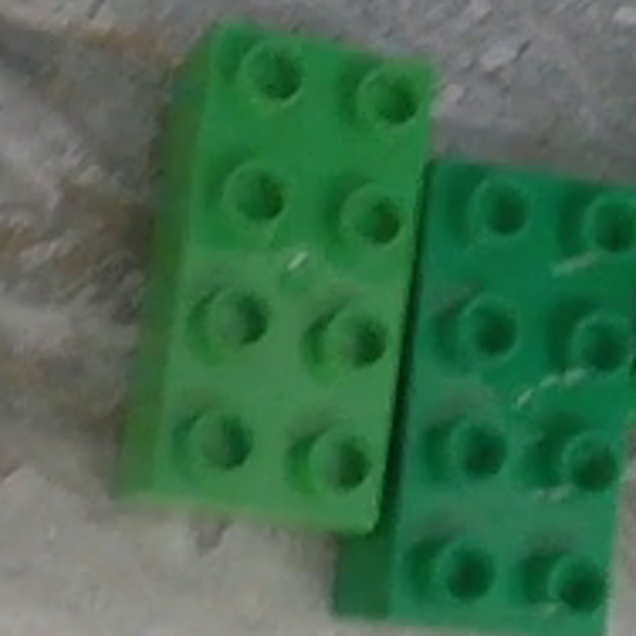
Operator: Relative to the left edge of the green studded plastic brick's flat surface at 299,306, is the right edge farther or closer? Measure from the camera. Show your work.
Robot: Normal (right, down, forward): x=0.36, y=-0.16, z=-0.92
Result: farther
